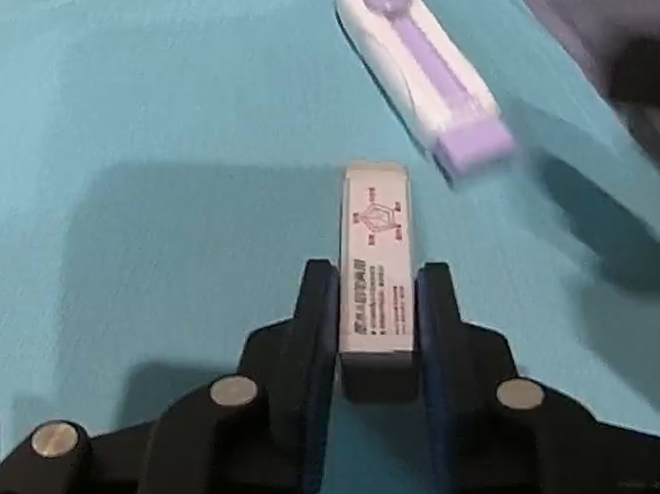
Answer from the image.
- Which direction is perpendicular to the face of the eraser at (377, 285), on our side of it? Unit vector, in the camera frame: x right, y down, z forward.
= [-0.21, -0.55, -0.81]
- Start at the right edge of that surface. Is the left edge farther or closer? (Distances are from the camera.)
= Farther
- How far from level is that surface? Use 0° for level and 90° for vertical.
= 16°
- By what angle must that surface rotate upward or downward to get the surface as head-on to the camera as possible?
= Turn it 30° down
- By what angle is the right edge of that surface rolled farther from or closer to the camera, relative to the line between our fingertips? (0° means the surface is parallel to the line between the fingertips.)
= 9° closer
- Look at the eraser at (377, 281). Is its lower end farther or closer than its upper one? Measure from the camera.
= Closer
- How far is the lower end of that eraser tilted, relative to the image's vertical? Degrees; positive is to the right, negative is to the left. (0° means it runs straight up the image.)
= 1
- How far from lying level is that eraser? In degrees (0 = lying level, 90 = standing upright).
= 8°
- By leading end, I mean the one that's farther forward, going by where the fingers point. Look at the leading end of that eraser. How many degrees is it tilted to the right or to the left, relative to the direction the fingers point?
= 1° left
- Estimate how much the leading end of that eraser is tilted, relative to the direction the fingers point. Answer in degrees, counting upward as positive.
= 30
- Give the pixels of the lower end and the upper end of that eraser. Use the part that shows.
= (380, 400) and (375, 162)
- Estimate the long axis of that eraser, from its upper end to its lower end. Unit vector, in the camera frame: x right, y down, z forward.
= [-0.04, 0.84, -0.55]
